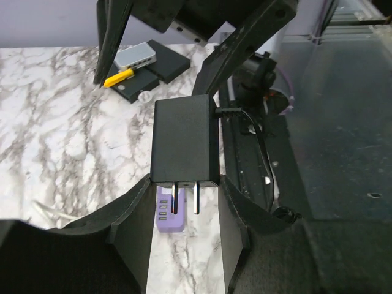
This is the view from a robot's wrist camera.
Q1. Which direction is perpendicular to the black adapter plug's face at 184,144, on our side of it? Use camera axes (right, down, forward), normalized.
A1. [-0.27, -0.26, -0.93]

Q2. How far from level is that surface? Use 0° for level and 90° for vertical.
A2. 24°

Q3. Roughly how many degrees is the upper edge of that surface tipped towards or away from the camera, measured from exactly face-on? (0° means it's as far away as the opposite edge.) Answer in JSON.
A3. {"direction": "away", "degrees": 17}

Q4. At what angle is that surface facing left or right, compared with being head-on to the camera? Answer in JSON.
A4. {"direction": "left", "degrees": 19}

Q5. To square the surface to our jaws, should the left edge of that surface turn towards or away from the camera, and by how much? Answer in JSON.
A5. {"turn": "towards", "degrees": 15}

